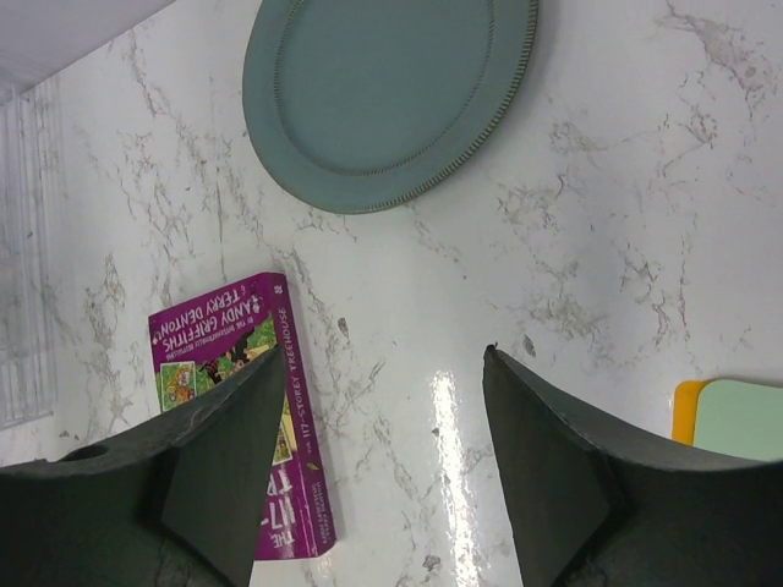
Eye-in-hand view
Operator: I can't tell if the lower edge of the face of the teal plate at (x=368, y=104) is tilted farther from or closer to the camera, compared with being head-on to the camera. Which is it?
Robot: closer
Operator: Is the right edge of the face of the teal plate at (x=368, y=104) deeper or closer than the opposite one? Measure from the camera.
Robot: closer
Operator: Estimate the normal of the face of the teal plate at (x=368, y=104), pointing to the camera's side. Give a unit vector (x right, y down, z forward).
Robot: (-0.44, -0.13, -0.89)
